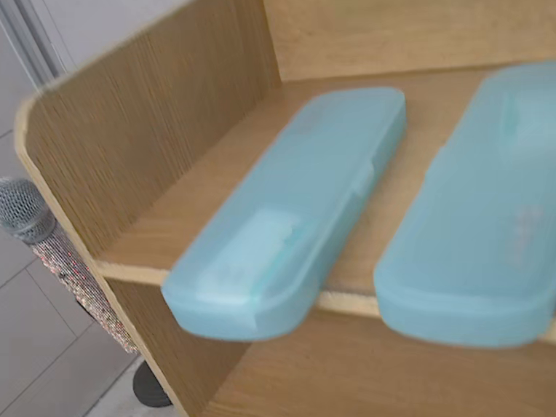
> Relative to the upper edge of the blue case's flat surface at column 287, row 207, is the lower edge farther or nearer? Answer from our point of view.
nearer
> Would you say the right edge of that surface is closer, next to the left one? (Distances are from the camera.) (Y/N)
Y
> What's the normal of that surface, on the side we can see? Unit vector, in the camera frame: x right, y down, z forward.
[-0.28, -0.86, -0.43]
